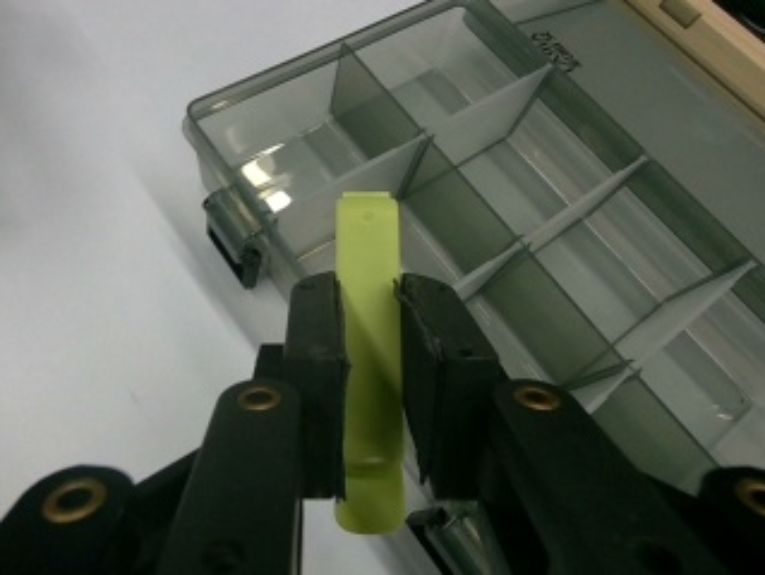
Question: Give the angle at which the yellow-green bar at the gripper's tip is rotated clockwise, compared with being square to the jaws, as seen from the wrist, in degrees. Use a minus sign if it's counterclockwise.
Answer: -1

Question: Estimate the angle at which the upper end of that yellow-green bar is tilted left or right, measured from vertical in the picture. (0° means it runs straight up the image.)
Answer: 2° left.

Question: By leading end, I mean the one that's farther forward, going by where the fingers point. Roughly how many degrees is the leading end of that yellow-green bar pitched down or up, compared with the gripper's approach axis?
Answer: 56° up.

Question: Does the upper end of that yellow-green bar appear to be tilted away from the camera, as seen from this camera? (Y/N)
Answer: Y

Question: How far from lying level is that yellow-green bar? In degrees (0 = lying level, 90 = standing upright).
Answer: 7°.

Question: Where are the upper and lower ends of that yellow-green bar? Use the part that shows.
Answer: <369, 191> and <379, 533>

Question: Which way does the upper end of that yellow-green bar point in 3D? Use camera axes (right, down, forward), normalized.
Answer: (-0.03, -0.96, 0.27)

